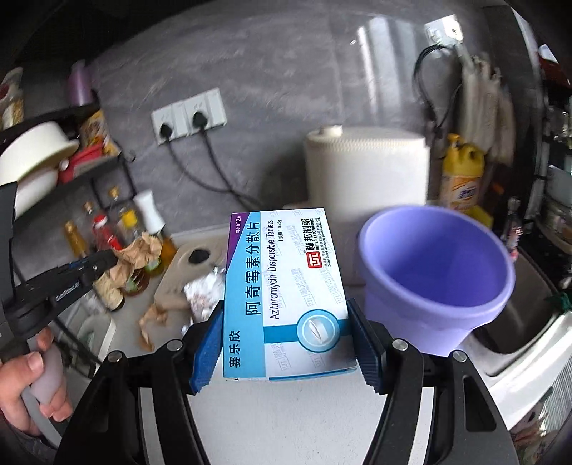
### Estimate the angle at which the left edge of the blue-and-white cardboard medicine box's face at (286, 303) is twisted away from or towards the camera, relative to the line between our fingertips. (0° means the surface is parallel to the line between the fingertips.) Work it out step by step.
Normal (right, down, forward): (0.02, -0.62, -0.79)
Line between the fingertips: (1.00, 0.00, 0.00)
Result: towards by 1 degree

